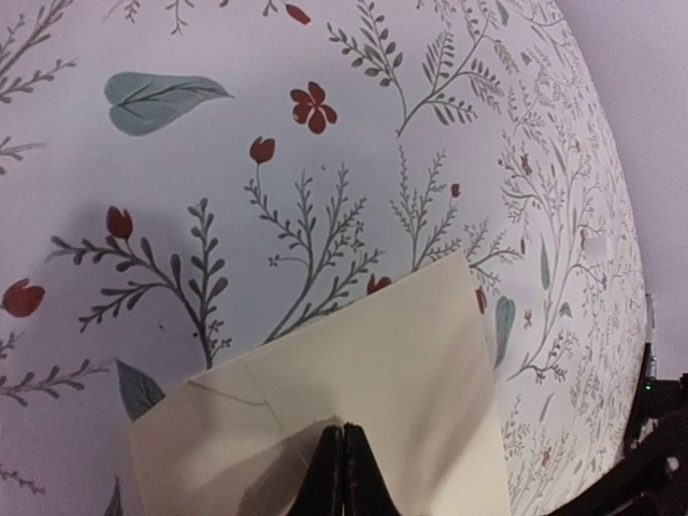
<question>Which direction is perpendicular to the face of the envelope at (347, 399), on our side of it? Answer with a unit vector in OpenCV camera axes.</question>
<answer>(0.59, -0.09, -0.80)</answer>
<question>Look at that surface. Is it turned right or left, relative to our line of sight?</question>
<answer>right</answer>
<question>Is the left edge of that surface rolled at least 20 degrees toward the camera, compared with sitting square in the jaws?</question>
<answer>yes</answer>
